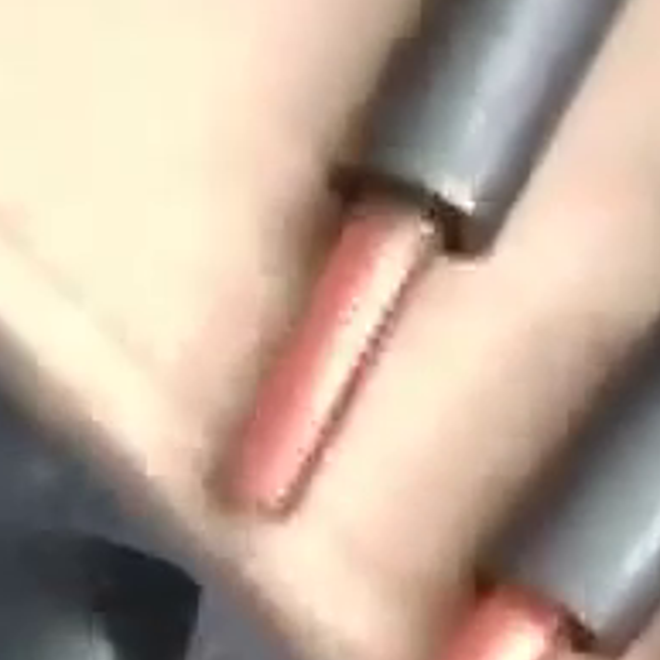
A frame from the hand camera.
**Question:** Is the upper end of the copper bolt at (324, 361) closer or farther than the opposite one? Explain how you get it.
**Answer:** Ends: upper (408, 202); lower (244, 513)
Axis, lower to upper (right, down, forward): [0.45, -0.86, 0.23]
Result: Farther

